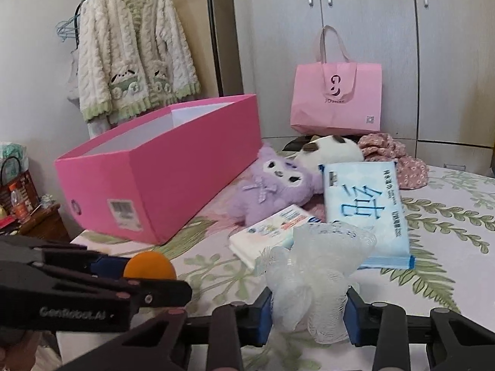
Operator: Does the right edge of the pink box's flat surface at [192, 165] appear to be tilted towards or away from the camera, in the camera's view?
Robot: Away.
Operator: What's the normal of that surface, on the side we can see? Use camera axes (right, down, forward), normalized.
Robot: (0.88, 0.06, -0.47)
